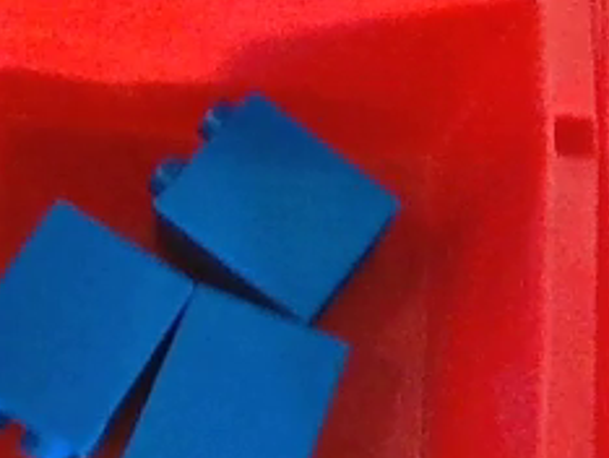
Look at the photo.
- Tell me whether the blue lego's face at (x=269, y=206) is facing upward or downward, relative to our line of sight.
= up
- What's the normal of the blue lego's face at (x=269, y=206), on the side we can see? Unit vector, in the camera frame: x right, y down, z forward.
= (0.08, -0.30, -0.95)
